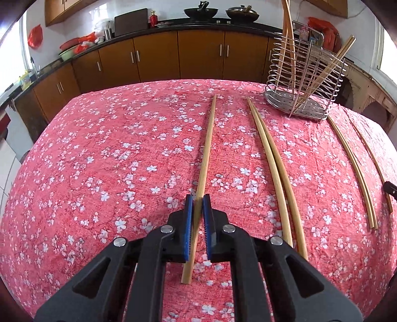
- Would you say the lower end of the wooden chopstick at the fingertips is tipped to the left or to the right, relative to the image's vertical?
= Left.
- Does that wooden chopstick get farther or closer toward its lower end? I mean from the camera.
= Closer.
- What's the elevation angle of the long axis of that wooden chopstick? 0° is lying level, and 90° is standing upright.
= 0°.
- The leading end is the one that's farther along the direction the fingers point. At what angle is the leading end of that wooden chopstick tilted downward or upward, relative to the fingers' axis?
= 36° up.
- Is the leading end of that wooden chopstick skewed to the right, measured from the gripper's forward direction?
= Yes.
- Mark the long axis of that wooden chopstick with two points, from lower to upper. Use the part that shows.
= (186, 284) and (214, 94)
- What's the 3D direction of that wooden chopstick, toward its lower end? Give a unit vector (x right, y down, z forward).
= [-0.14, 0.77, -0.62]
